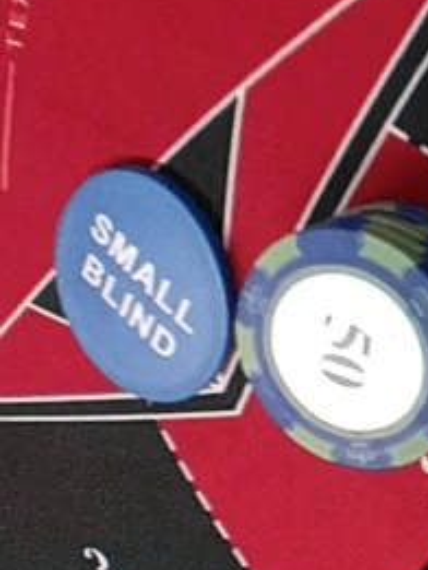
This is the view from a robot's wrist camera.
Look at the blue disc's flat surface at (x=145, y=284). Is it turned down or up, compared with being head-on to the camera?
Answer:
Down.
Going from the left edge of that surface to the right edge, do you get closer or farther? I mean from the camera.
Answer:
Closer.
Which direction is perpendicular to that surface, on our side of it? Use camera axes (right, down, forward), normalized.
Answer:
(-0.57, 0.25, -0.78)
